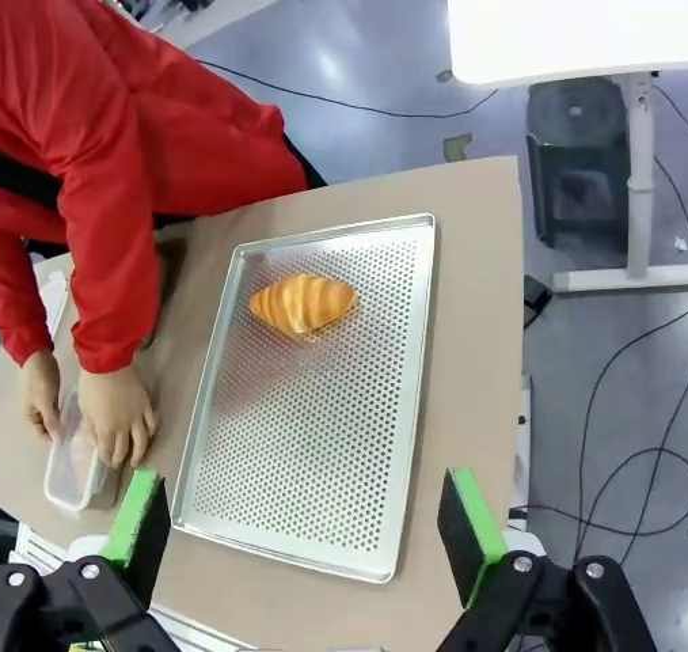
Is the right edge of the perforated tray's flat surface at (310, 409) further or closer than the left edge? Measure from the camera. Closer
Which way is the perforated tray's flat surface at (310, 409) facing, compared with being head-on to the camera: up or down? Up
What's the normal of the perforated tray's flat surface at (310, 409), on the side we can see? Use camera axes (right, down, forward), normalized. (-0.46, -0.38, -0.80)
